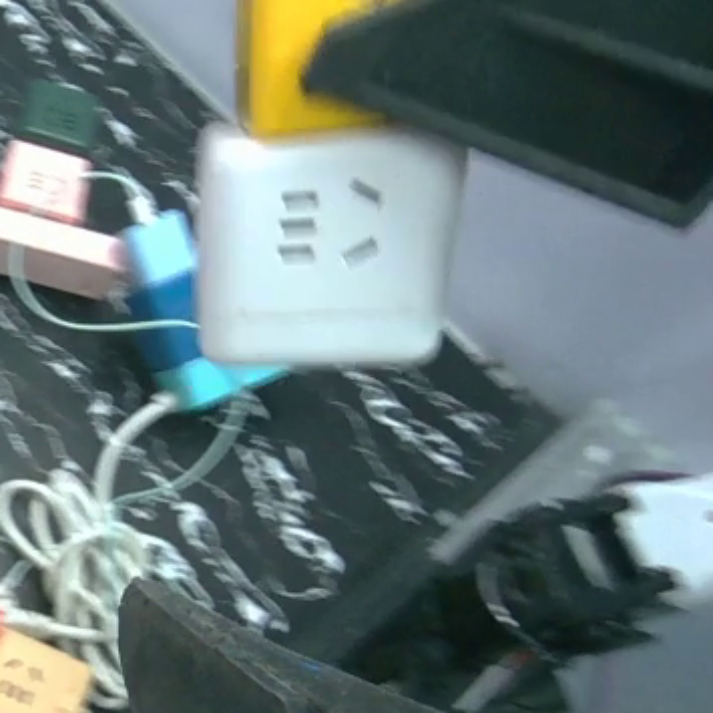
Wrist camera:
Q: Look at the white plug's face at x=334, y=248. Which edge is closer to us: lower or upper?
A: Upper
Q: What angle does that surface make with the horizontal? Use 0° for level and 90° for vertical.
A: 59°
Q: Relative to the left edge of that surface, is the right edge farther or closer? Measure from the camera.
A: Farther
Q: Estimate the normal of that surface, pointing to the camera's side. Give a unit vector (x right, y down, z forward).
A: x=0.21, y=0.33, z=-0.92
